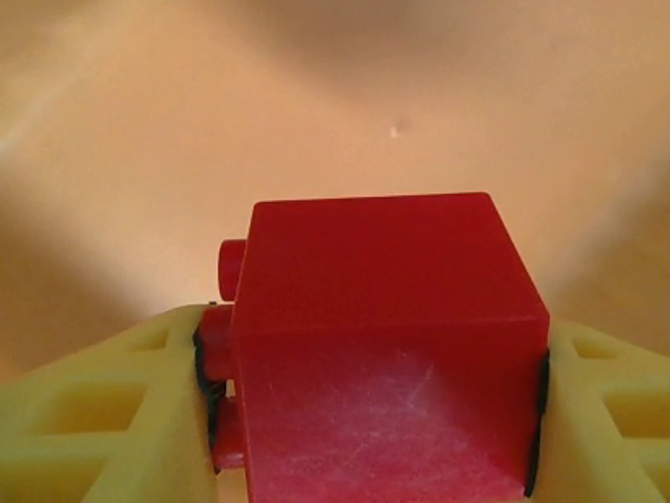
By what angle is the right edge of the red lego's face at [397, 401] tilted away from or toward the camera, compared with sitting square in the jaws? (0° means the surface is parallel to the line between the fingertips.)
away from the camera by 5°

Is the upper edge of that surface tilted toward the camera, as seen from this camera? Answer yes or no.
yes

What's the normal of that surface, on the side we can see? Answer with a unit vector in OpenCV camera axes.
x=0.03, y=0.48, z=-0.88

